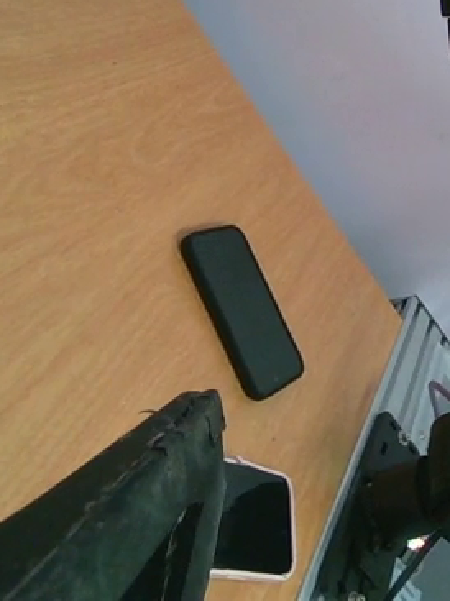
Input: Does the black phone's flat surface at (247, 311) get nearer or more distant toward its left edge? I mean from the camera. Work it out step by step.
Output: Normal (right, down, forward): [0.67, -0.35, -0.65]
Result: nearer
